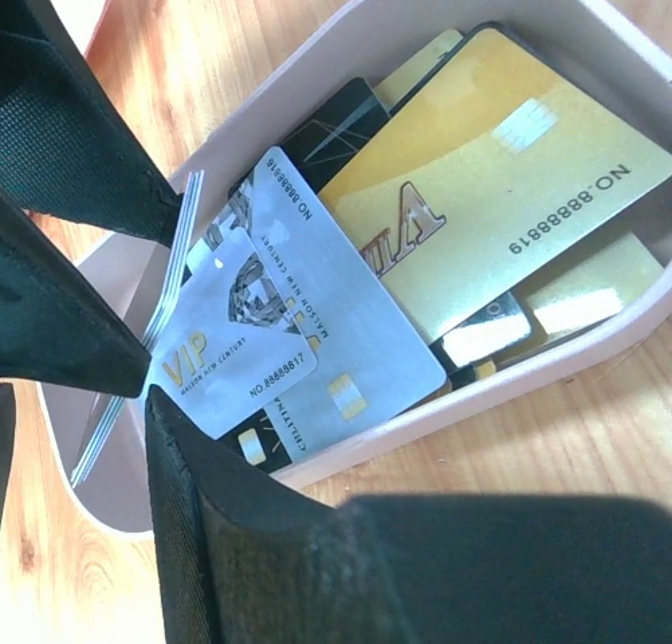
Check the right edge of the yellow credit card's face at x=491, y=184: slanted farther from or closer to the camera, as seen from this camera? closer
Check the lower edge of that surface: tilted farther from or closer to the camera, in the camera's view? closer
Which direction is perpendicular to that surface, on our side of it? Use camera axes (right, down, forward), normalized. [-0.47, -0.07, -0.88]
